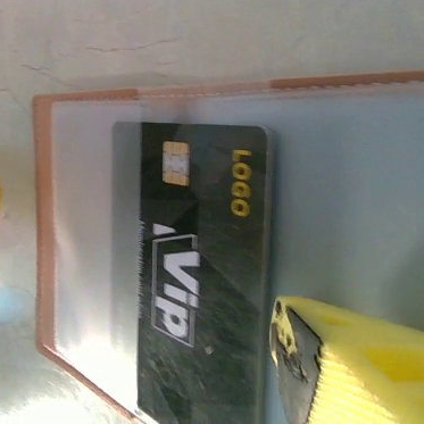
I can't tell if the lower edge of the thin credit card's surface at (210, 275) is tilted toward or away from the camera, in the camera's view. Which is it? Away.
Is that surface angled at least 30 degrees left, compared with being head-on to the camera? Yes.
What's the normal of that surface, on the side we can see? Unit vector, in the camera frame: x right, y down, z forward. [-0.61, 0.13, -0.78]
